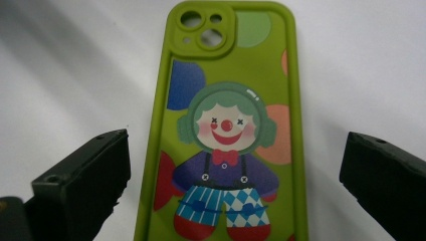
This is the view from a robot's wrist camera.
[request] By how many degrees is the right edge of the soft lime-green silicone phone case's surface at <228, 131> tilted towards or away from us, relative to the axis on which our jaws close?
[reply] Towards by 4 degrees.
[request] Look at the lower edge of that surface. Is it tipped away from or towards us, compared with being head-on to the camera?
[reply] Towards.
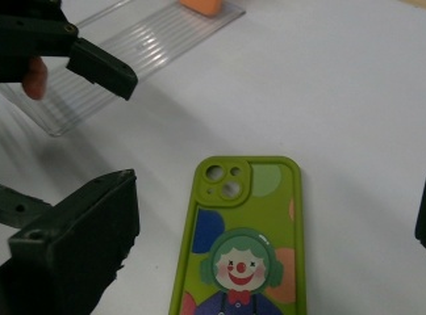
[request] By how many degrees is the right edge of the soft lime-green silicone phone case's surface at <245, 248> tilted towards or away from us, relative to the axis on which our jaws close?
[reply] Towards by 6 degrees.
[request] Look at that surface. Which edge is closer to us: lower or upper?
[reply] Lower.
